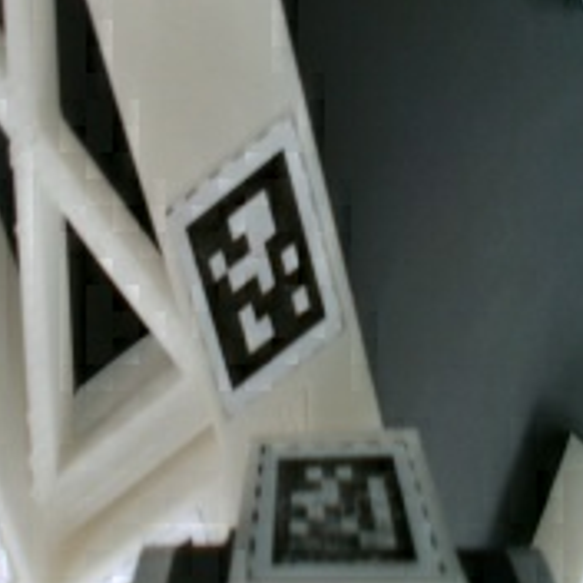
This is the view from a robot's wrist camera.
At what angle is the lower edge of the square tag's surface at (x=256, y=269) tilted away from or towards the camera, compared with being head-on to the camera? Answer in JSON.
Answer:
{"direction": "away", "degrees": 14}
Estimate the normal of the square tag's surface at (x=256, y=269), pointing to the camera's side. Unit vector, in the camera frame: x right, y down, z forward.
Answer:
(0.04, 0.26, -0.97)
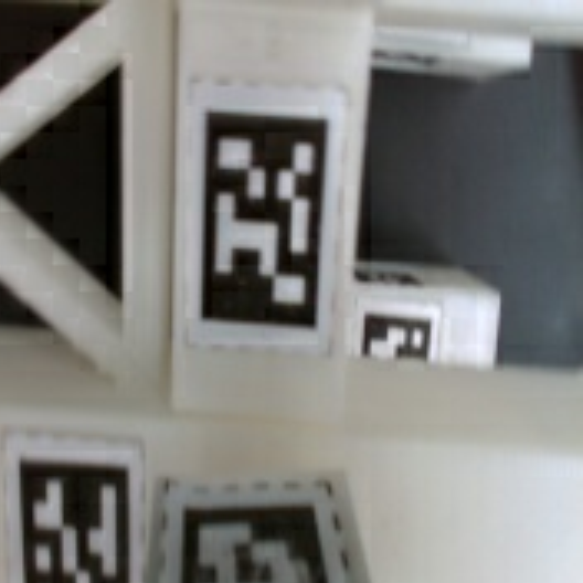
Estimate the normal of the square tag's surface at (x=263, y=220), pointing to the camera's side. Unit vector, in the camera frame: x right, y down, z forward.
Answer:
(0.10, 0.21, -0.97)
